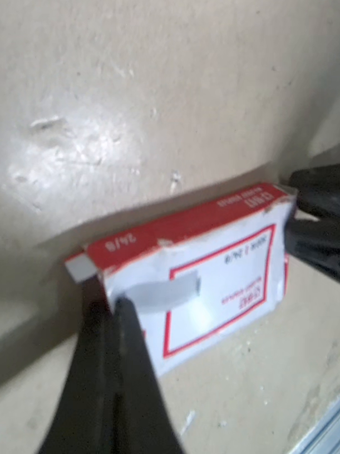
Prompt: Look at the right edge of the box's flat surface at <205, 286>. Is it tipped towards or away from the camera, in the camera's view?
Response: Away.

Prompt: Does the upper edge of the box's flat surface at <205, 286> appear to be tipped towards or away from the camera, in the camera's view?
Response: Towards.

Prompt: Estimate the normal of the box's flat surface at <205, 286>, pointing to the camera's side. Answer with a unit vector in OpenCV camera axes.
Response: [0.63, 0.41, -0.66]

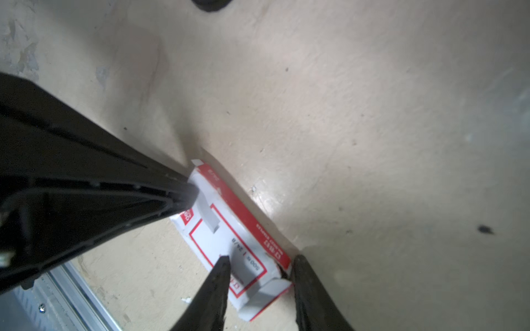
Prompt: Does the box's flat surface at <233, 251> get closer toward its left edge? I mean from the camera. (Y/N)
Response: N

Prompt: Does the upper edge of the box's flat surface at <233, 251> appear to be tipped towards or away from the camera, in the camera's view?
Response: Towards.

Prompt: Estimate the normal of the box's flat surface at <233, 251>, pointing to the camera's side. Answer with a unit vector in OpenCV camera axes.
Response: [-0.33, 0.08, -0.94]

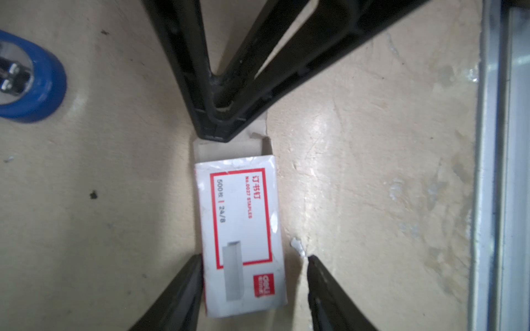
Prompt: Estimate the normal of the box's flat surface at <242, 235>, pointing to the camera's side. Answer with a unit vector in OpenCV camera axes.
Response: [0.14, 0.00, -0.99]

